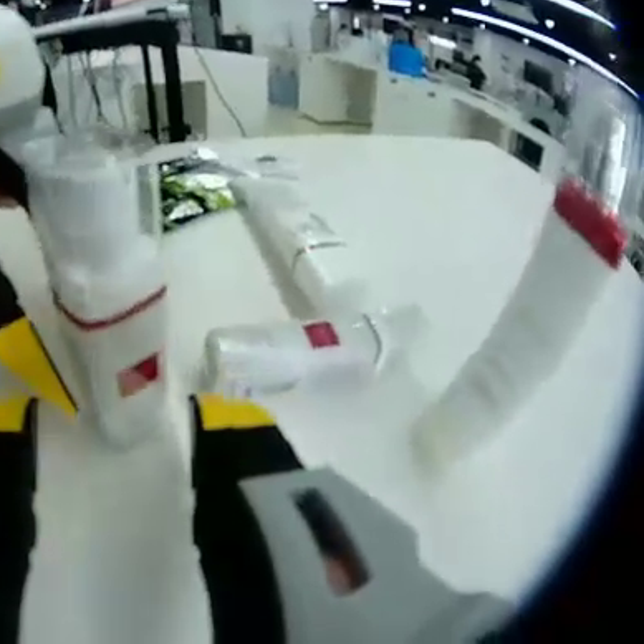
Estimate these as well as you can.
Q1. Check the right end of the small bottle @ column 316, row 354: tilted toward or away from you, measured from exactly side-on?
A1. Away.

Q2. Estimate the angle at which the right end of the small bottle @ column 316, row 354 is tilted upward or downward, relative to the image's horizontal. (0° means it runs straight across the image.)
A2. 9° up.

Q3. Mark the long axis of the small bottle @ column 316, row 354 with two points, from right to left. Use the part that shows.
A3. column 424, row 332 and column 206, row 367

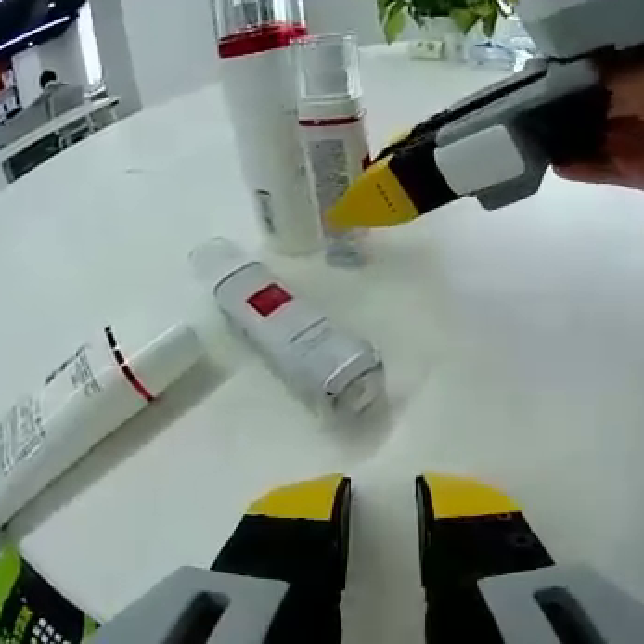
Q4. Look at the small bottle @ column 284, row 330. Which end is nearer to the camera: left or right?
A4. Right.

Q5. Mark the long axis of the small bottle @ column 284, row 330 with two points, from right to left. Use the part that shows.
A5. column 373, row 411 and column 199, row 244

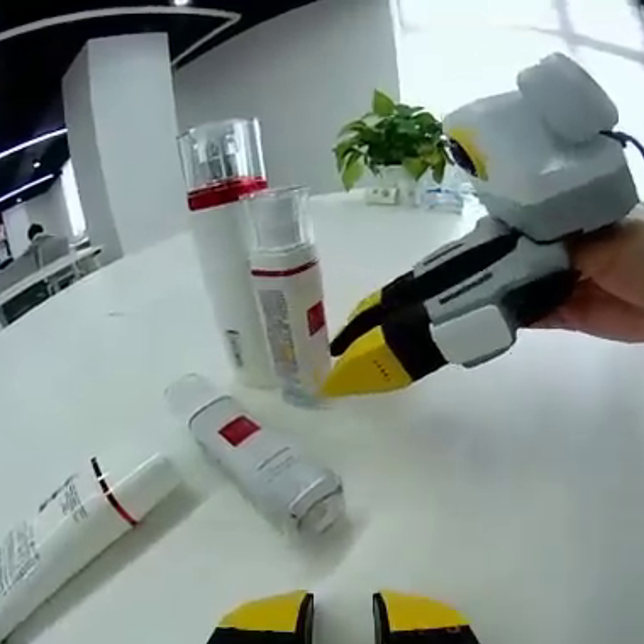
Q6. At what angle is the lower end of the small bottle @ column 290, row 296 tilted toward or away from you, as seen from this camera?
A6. 18° away.

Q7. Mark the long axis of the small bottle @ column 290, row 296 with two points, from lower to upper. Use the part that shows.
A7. column 307, row 405 and column 274, row 189

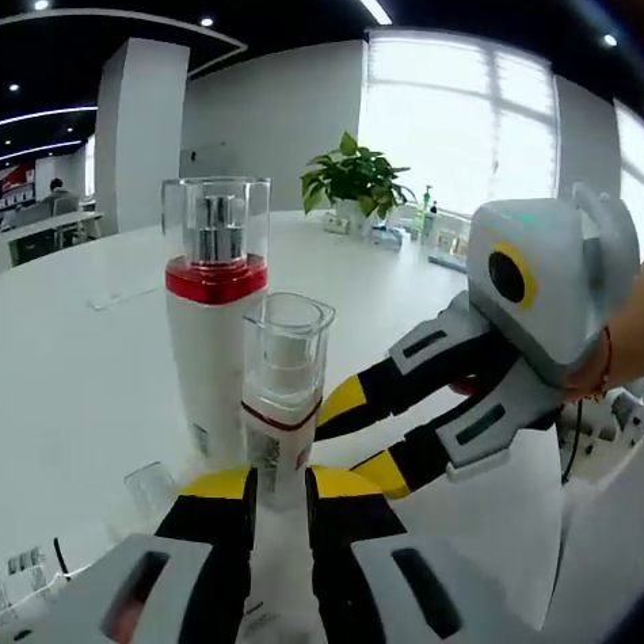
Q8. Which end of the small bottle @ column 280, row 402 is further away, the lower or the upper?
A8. Lower.

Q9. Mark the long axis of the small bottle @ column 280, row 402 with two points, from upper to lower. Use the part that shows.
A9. column 282, row 293 and column 278, row 510

